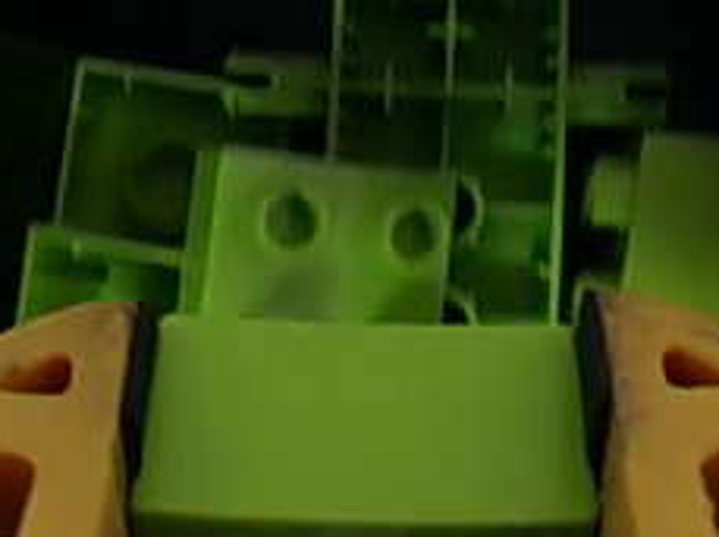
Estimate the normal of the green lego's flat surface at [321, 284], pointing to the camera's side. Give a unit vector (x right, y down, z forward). [0.27, -0.05, -0.96]
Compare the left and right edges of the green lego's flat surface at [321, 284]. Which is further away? the right edge
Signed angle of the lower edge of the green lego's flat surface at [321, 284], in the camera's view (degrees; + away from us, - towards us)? -2
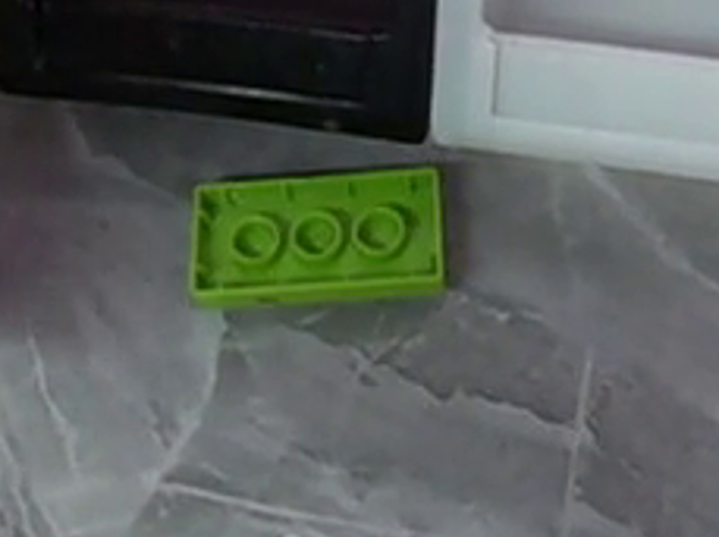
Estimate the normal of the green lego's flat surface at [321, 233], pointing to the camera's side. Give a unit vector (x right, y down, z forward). [-0.14, -0.36, -0.92]
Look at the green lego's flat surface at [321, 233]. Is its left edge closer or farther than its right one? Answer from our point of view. farther
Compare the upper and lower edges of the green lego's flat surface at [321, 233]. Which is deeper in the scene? the upper edge
